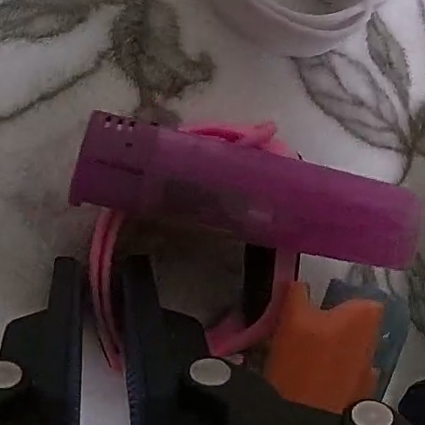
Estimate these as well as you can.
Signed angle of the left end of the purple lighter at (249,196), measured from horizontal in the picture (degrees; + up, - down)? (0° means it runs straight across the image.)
13

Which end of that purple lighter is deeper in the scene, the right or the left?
Right

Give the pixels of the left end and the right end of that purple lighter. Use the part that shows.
(77,155) and (419,235)

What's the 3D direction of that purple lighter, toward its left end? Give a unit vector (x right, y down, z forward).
(-0.95, -0.22, -0.22)

